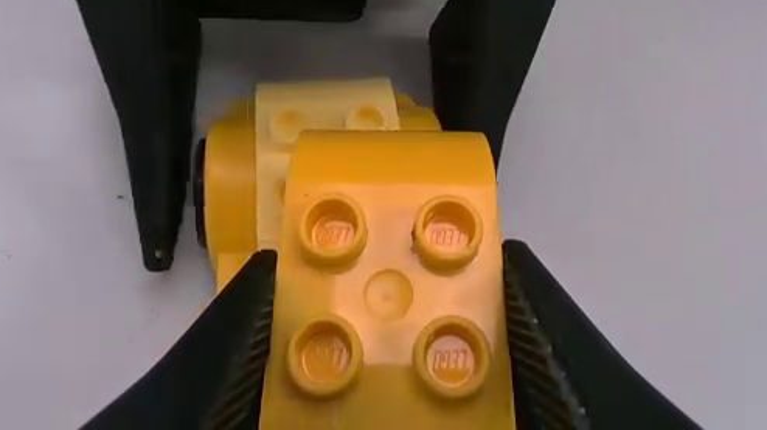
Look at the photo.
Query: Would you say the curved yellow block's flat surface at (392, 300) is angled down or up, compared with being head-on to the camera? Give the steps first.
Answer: Normal (right, down, forward): [-0.01, -0.29, -0.96]
Result: up
